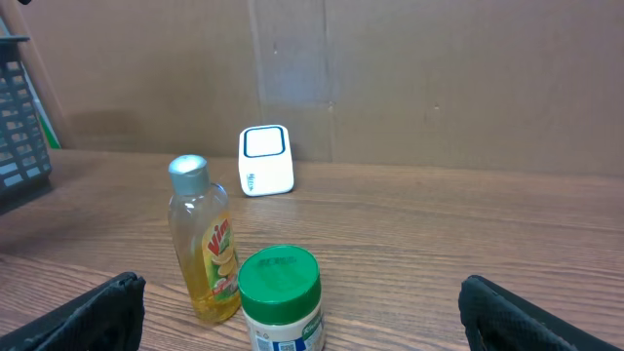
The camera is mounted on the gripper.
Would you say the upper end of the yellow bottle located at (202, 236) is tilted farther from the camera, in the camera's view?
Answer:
nope
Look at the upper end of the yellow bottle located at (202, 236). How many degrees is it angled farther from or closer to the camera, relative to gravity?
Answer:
8 degrees farther from the camera
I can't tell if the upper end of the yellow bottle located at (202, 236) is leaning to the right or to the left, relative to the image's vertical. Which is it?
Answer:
to the left
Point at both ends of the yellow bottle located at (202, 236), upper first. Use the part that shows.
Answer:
(187, 155) and (218, 322)
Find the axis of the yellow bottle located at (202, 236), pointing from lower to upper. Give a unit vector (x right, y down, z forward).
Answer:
(-0.07, -0.96, -0.28)
